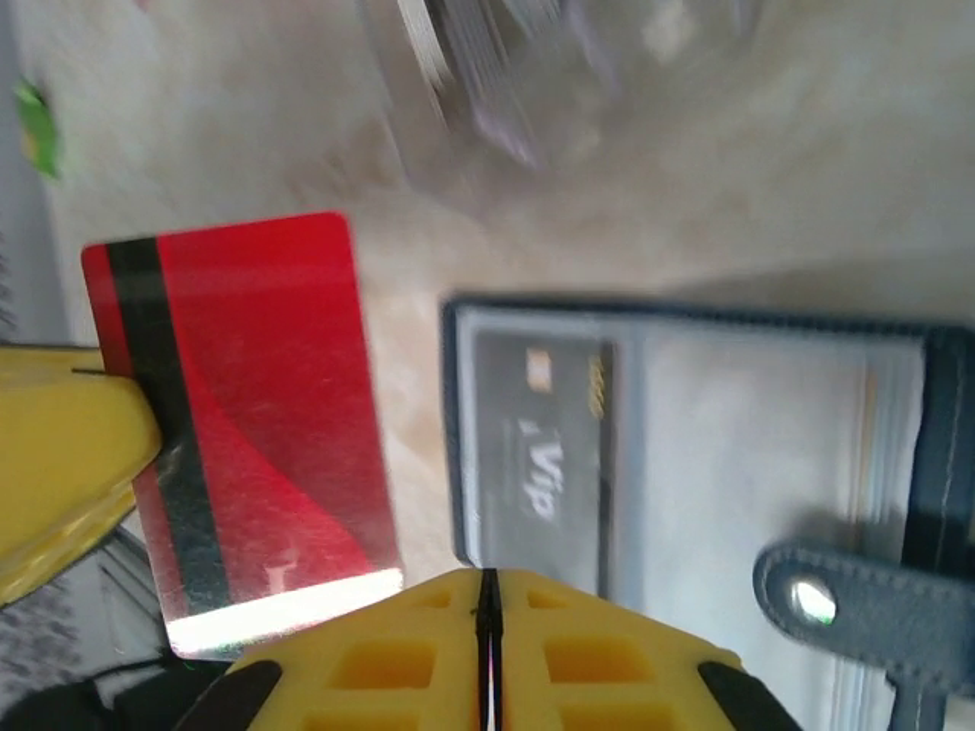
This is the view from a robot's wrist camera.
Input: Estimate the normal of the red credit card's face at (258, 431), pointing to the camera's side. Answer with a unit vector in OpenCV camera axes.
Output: x=-0.19, y=0.22, z=-0.96
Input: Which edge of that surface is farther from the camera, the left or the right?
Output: The left edge.
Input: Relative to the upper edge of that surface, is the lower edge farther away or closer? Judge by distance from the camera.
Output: Farther away.
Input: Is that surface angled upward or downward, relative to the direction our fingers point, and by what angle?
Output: 12 deg upward.
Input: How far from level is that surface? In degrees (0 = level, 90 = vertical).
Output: 32 deg.
